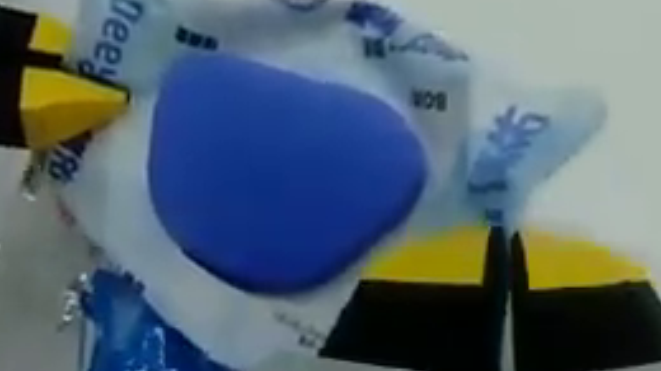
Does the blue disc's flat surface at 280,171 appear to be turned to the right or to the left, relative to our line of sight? left
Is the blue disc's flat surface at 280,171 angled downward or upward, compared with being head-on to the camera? up
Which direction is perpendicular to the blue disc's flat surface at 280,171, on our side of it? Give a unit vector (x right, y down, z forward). [-0.42, -0.27, -0.87]
